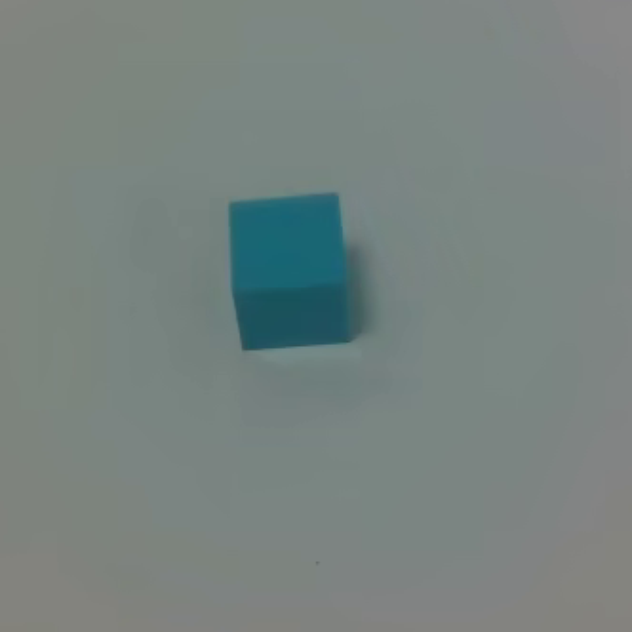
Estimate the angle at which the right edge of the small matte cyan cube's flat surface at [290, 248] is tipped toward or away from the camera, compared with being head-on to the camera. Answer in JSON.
{"direction": "toward", "degrees": 2}
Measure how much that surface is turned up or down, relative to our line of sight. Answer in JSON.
{"direction": "up", "degrees": 35}
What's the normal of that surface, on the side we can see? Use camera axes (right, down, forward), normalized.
x=-0.02, y=-0.53, z=-0.85
